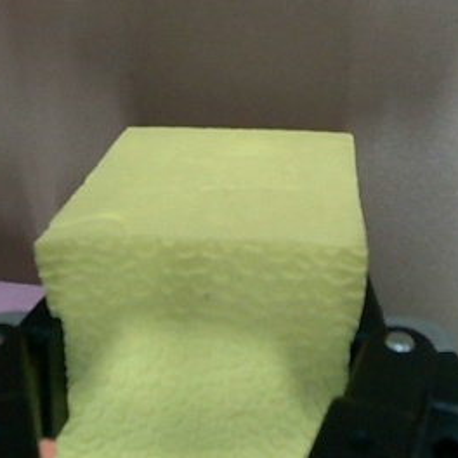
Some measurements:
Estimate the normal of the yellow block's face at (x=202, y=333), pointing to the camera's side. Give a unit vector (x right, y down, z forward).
x=-0.10, y=0.47, z=-0.88
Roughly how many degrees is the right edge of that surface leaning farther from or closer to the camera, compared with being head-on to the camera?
9° closer
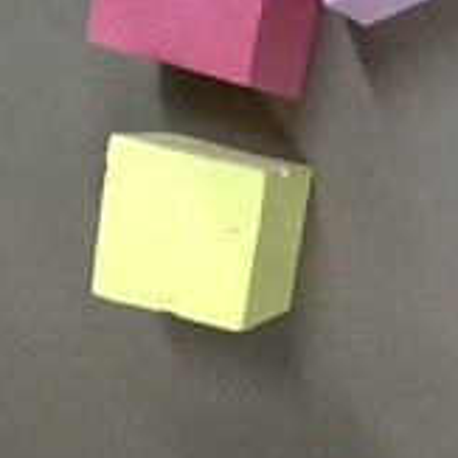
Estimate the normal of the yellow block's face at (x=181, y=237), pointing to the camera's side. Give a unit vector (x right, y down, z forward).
x=-0.32, y=0.07, z=-0.94
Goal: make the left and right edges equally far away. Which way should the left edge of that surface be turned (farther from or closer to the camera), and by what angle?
turn it 21° closer to the camera
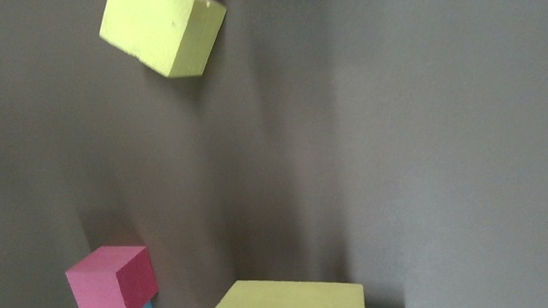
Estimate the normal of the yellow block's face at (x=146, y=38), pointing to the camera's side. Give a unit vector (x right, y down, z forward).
x=-0.23, y=0.22, z=-0.95
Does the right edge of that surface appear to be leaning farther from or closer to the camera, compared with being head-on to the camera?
closer
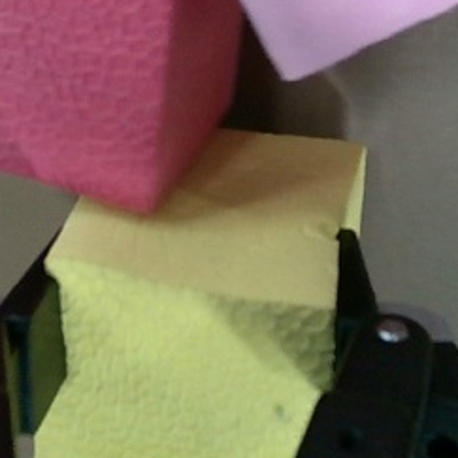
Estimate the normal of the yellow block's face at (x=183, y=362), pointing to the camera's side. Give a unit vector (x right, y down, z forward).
x=-0.26, y=0.48, z=-0.84
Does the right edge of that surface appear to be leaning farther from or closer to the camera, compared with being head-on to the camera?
closer
